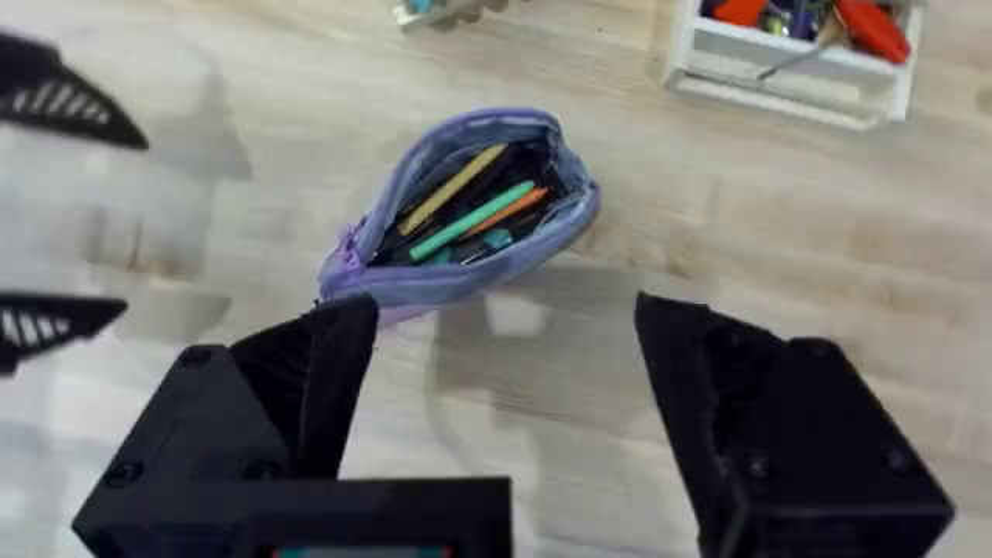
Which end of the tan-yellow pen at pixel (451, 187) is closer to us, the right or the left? left
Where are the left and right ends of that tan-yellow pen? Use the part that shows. (399, 232) and (504, 142)
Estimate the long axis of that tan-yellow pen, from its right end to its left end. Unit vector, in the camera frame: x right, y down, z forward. (-0.73, 0.67, -0.17)
